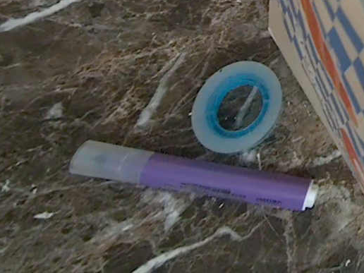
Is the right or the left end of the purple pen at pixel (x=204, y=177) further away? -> left
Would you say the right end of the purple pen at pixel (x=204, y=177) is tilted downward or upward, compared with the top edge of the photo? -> down
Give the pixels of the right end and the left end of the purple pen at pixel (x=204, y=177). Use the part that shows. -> (x=315, y=196) and (x=73, y=155)
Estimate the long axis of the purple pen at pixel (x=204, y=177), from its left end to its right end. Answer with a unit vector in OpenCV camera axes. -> (0.92, 0.31, -0.25)
